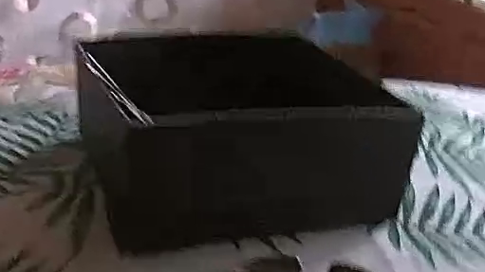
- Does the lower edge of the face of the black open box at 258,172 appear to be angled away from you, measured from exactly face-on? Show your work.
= Normal (right, down, forward): x=0.36, y=0.41, z=-0.83
Result: Yes
